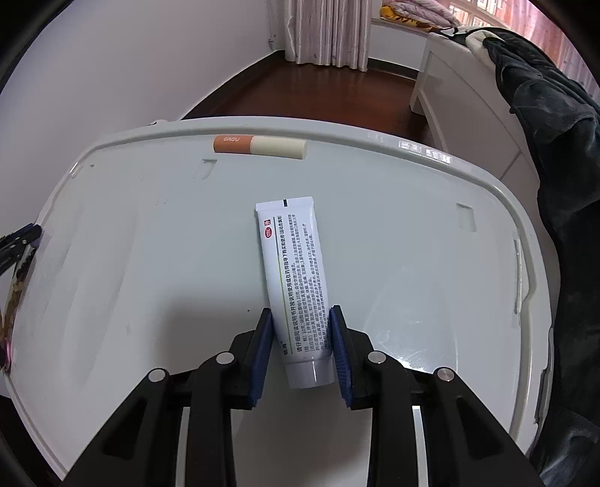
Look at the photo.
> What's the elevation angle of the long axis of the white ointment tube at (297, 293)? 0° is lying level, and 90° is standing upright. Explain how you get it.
Ends: lower (311, 387); upper (284, 199)
Axis, upper to lower (right, down, forward): x=0.14, y=0.89, z=-0.43
Up: x=-0.02, y=-0.48, z=-0.88
Result: 4 degrees.
